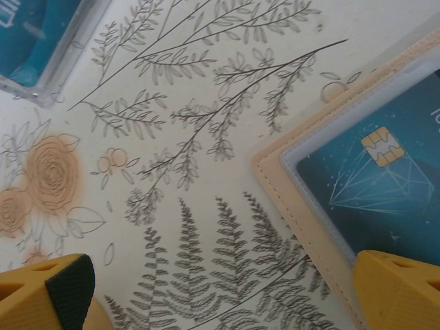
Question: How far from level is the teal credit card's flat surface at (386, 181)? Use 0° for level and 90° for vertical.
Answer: 5°

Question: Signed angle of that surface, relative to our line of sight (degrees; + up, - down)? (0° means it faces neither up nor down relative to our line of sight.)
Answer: -4

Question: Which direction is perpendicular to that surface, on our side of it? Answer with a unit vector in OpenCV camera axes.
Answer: (-0.40, 0.02, -0.92)

